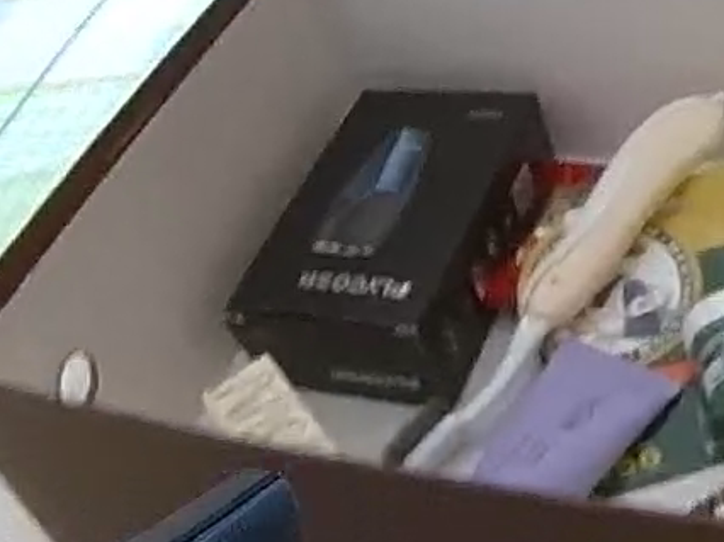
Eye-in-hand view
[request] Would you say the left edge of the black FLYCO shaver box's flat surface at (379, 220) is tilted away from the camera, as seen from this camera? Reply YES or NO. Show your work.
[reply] Normal (right, down, forward): [-0.30, -0.70, -0.65]
Result: YES
